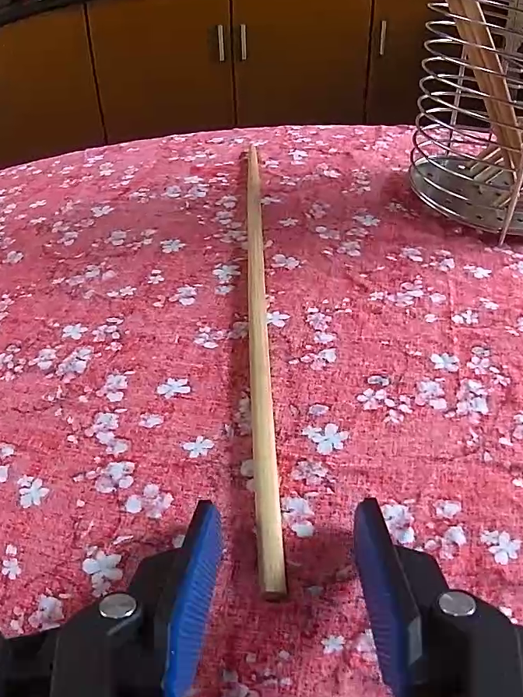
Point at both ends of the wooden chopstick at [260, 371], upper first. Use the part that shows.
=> [252, 145] and [273, 598]
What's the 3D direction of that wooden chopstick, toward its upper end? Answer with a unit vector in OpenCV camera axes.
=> x=-0.03, y=-0.72, z=0.70
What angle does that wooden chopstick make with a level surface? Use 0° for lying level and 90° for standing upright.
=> 0°
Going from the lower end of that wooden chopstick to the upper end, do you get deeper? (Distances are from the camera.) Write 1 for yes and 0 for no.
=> 1
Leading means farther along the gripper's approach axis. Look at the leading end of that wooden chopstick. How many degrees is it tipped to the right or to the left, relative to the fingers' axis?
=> 5° to the left
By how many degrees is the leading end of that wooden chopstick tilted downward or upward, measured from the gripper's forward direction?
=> 36° upward
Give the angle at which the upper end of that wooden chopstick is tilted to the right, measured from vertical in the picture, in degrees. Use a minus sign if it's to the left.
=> -3
